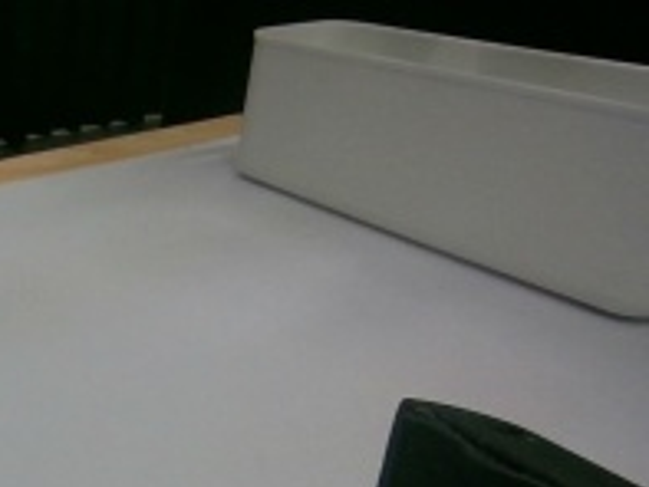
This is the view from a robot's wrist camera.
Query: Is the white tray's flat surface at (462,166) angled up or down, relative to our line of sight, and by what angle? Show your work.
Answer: Normal (right, down, forward): [-0.59, 0.22, -0.78]
Result: down by 10 deg
